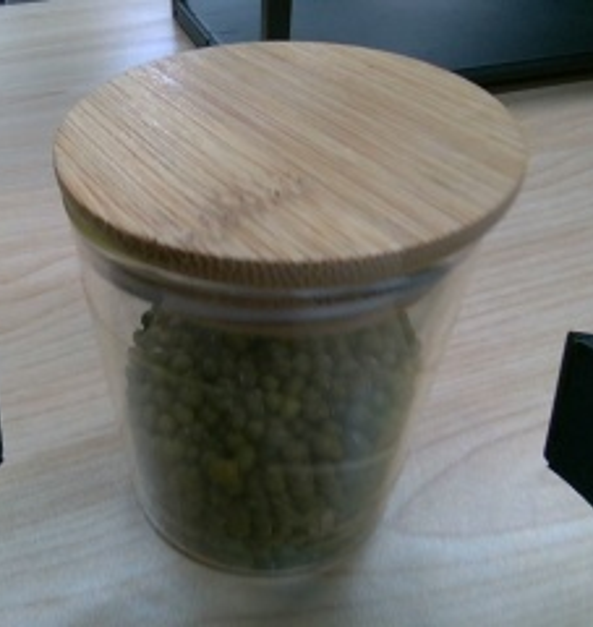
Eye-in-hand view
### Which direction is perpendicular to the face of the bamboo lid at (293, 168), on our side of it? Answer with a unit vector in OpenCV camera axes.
x=0.06, y=-0.71, z=-0.70

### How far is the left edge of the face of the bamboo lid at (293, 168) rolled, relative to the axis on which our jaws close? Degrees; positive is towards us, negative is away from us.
-2

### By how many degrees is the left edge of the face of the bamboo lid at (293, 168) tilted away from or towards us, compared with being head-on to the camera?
Towards by 5°.

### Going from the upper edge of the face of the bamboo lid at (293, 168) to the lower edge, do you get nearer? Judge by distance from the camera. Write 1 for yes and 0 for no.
1

